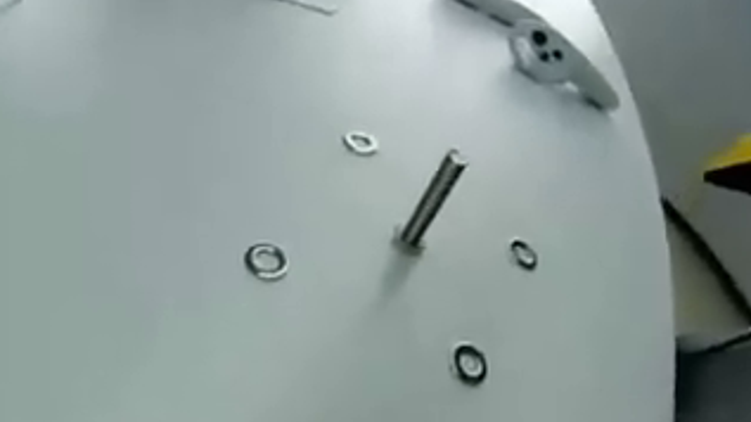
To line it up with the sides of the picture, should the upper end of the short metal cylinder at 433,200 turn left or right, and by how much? turn it 31° left
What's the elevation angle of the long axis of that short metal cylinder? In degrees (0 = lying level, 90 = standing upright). 89°
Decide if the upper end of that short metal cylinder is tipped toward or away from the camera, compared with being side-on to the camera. toward
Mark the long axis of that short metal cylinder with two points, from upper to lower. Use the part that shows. 460,154 and 405,246
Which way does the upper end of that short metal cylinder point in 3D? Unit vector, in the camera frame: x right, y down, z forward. x=0.33, y=-0.65, z=-0.69
